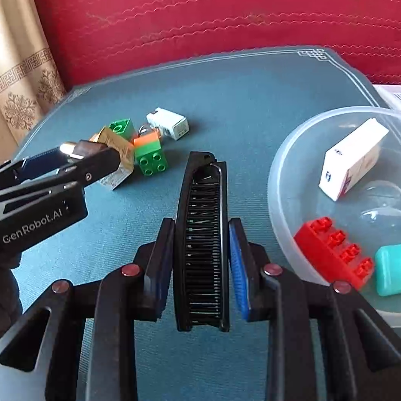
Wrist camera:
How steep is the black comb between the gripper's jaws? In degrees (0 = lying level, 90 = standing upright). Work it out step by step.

Ends: upper [205, 151]; lower [199, 332]
Axis, lower to upper (right, down, forward): (0.03, -0.90, 0.44)
Up: (-0.21, -0.61, -0.76)
Result: 11°

